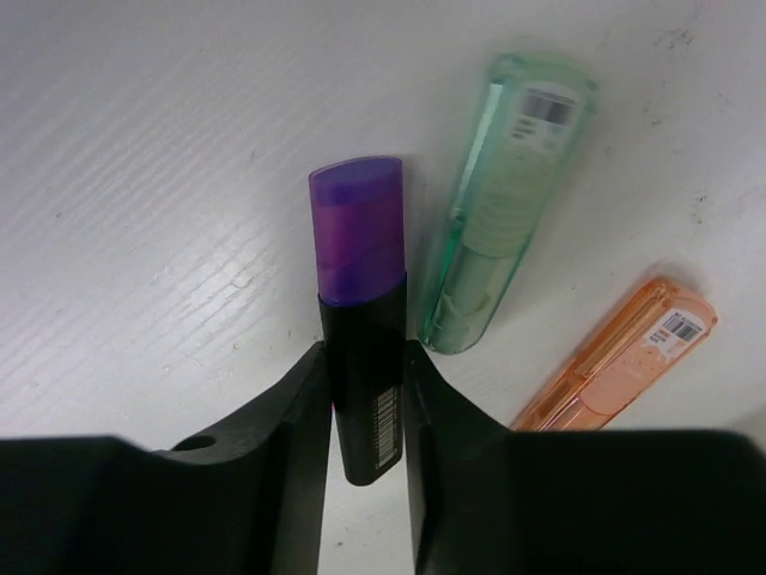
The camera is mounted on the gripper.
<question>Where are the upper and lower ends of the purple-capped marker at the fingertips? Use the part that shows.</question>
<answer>(355, 158) and (371, 484)</answer>
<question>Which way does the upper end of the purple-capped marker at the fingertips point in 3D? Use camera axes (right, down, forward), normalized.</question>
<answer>[-0.02, -0.87, -0.49]</answer>
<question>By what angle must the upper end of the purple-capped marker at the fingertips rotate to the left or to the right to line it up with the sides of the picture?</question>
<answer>Turn it right by 3°.</answer>
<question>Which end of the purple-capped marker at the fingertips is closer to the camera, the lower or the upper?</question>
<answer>Upper.</answer>
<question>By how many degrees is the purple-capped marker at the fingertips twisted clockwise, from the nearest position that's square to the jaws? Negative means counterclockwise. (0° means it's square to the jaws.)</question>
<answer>0</answer>
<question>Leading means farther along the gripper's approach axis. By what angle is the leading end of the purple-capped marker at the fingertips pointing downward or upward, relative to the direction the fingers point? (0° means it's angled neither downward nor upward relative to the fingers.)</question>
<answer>Up by 70°.</answer>
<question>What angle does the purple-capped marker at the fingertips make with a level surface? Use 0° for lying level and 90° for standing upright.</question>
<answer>1°.</answer>
